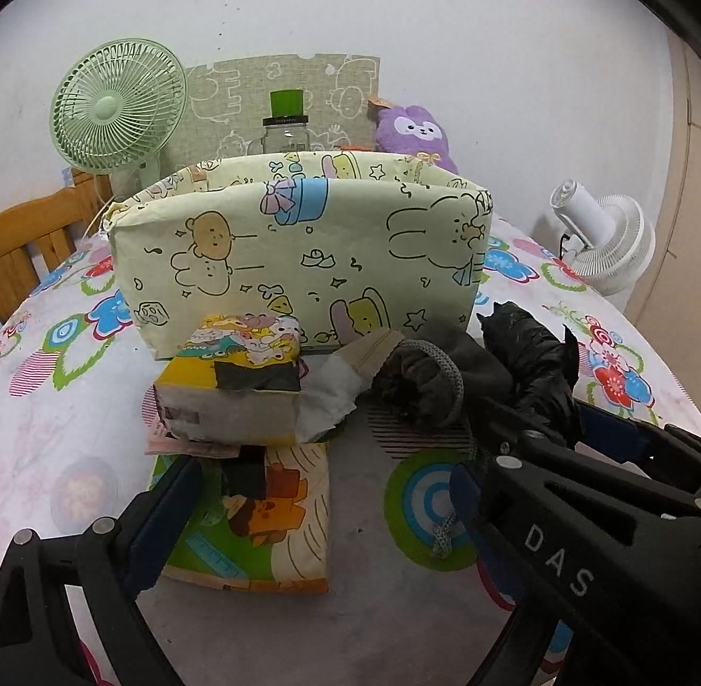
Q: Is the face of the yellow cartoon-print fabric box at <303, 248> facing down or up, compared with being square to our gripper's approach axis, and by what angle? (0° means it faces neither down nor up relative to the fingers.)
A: Down by 29 deg.
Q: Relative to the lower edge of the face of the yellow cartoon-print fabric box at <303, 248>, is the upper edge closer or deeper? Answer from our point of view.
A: Closer.
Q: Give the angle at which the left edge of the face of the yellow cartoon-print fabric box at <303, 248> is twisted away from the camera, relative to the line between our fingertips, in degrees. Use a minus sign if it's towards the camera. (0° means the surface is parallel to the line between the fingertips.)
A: -4
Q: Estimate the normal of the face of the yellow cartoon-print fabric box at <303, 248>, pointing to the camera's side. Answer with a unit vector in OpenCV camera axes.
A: x=0.13, y=0.65, z=-0.75
